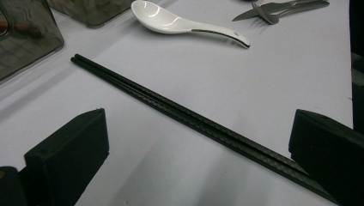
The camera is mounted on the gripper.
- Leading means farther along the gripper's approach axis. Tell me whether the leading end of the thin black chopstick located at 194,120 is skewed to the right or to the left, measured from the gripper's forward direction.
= to the left
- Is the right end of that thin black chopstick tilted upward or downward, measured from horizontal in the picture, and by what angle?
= 28 deg downward
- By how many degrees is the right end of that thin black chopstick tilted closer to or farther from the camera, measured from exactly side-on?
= 9 deg closer to the camera
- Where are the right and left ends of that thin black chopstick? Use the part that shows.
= 338,196 and 73,56
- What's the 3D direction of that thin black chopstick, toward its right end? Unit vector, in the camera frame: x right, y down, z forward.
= x=0.87, y=0.45, z=-0.20
